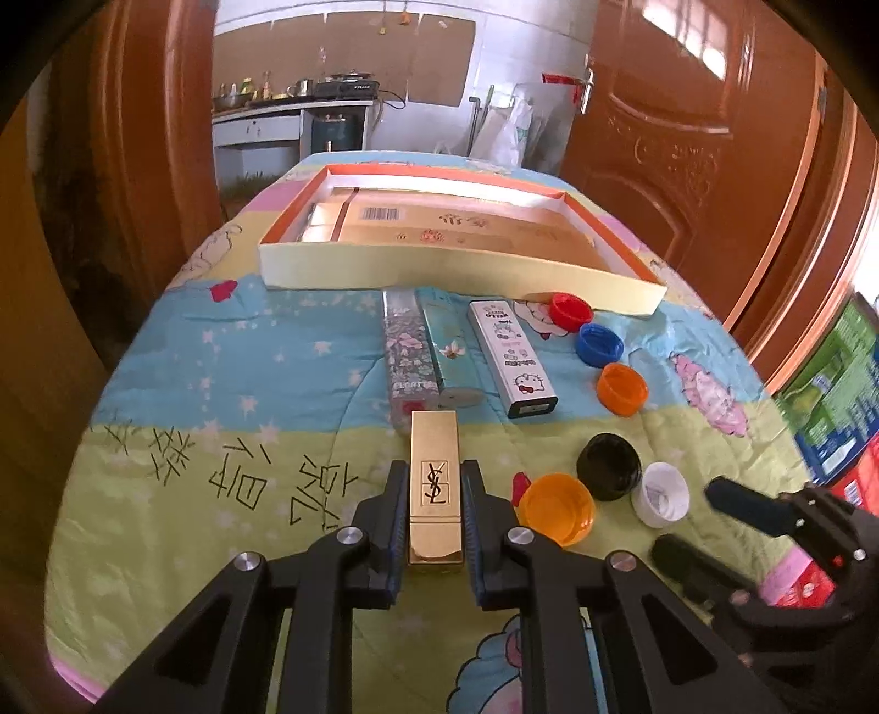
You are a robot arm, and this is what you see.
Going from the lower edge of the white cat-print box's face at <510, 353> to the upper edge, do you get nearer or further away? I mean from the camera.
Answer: Further away.
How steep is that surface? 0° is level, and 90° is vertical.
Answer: 3 degrees.
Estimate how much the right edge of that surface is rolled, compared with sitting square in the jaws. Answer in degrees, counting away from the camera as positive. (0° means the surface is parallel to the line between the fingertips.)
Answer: 4
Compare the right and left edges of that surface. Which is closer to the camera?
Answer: The left edge.
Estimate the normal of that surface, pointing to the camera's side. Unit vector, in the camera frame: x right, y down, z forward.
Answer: x=0.09, y=-0.71, z=-0.70
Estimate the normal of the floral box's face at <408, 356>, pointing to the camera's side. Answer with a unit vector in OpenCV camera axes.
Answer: x=0.15, y=-0.72, z=-0.68
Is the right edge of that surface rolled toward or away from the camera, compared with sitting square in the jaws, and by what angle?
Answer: 8 degrees away from the camera.
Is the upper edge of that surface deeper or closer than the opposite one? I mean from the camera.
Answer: Deeper.
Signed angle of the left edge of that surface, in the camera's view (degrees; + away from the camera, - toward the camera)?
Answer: -7
